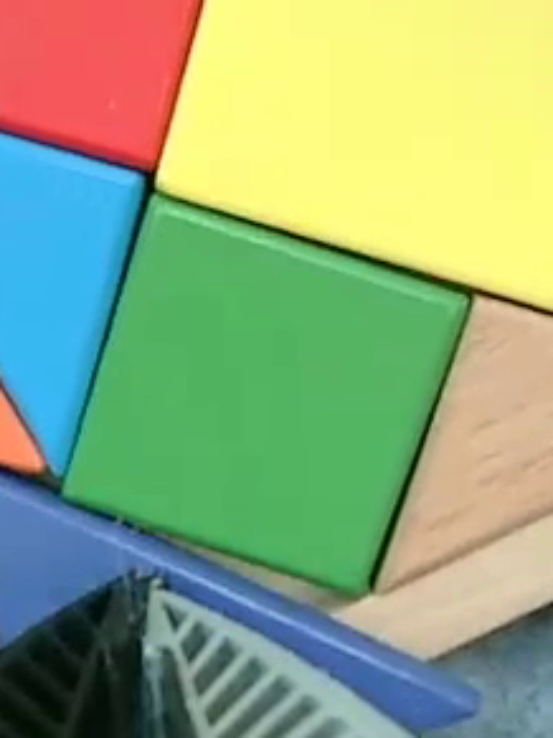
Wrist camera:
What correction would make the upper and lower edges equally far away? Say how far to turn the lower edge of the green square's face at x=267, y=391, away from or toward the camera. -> Turn it 9° toward the camera
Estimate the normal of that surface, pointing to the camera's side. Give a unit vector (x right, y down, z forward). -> [-0.02, 0.13, -0.99]
